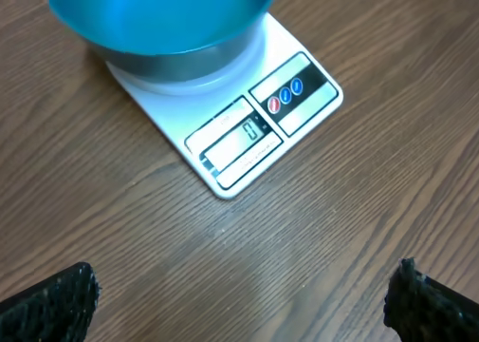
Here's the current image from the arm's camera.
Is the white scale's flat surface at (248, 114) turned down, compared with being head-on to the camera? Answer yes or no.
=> No
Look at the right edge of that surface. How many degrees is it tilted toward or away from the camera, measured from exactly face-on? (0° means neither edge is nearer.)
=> 8° away from the camera
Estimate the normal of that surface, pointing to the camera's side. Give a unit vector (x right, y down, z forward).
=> (0.10, -0.20, -0.98)
